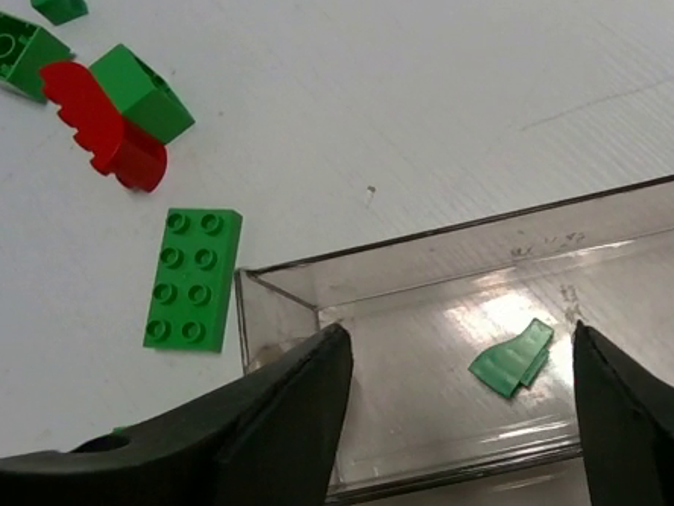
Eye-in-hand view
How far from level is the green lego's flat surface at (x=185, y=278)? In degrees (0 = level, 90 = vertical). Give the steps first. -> Normal (right, down, forward): x=-0.29, y=-0.24, z=-0.93
Up: x=-0.32, y=-0.27, z=-0.91
Result: 3 degrees
